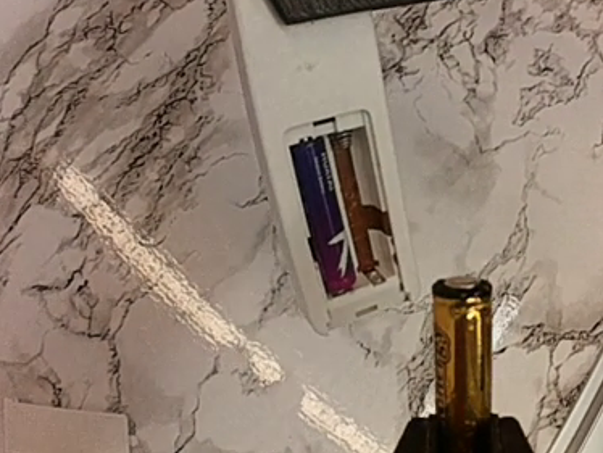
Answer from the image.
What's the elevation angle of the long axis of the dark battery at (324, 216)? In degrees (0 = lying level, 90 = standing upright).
33 deg
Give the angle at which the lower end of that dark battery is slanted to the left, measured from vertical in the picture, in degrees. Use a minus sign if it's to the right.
-12
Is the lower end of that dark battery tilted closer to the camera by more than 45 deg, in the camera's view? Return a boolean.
False
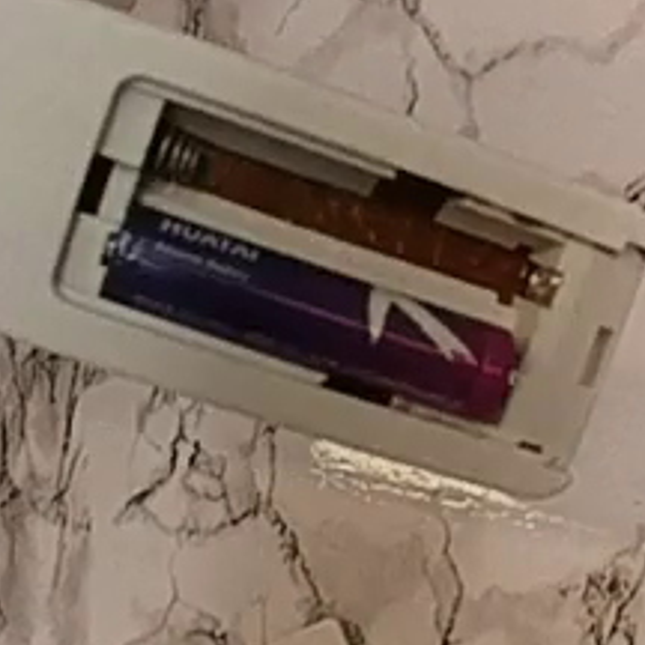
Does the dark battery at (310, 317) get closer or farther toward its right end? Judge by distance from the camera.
Farther
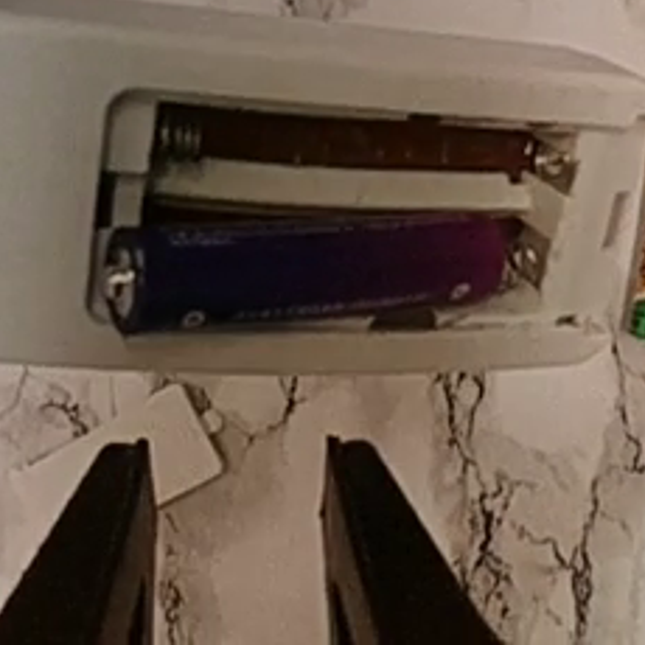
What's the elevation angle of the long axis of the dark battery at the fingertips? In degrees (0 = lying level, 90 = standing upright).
49 deg
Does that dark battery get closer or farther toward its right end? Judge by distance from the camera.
Farther
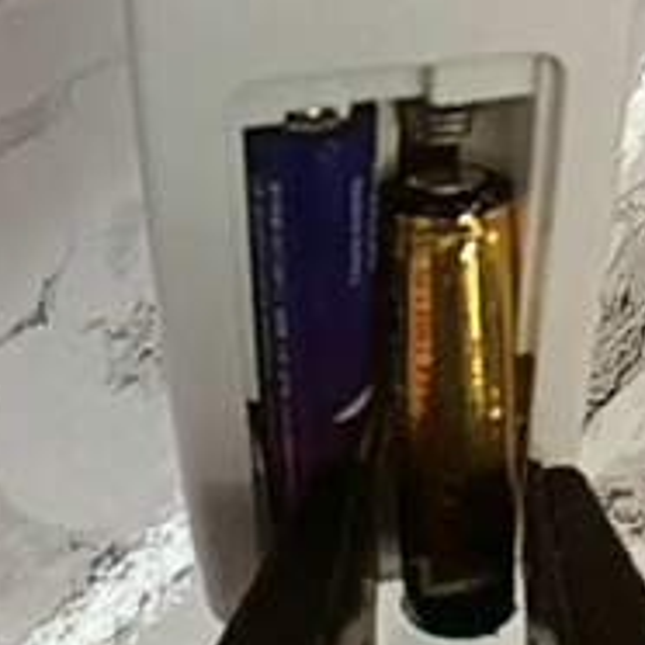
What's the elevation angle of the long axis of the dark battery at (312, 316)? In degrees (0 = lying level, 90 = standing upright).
25 deg
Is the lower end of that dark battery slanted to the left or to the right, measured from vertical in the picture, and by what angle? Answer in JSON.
{"direction": "left", "degrees": 1}
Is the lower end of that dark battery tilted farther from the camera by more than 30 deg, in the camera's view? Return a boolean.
True
